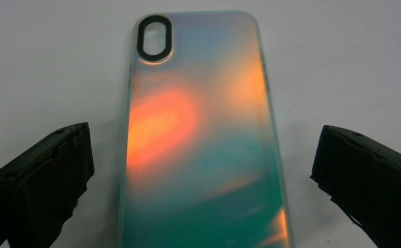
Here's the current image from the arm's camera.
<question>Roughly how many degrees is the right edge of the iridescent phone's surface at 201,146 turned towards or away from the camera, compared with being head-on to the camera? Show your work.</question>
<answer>Normal (right, down, forward): [0.07, -0.33, -0.94]
Result: Away by 4°.</answer>
